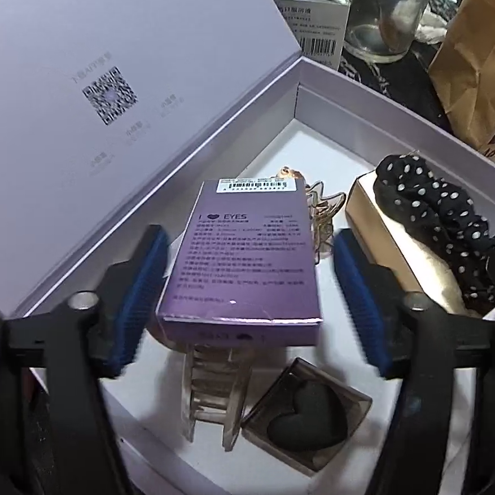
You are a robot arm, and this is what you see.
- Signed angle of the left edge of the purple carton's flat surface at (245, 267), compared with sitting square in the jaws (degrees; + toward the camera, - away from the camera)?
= -4
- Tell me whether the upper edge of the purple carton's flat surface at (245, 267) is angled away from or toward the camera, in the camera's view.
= Away
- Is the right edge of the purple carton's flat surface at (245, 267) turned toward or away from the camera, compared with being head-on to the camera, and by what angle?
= Toward by 4 degrees
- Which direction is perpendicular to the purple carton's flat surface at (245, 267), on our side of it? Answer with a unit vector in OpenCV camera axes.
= x=-0.05, y=-0.73, z=-0.68
